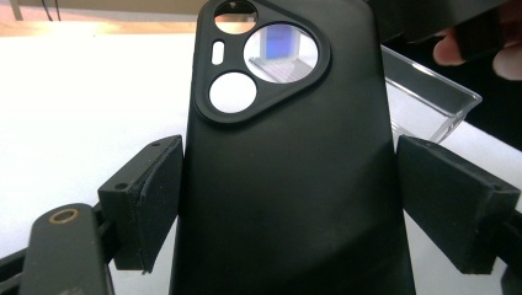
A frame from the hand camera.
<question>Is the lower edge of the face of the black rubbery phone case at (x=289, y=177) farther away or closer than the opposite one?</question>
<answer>closer</answer>
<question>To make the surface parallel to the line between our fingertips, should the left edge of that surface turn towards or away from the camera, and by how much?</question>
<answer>0°</answer>
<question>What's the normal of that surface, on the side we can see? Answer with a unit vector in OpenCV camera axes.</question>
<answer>(0.01, -0.29, -0.96)</answer>
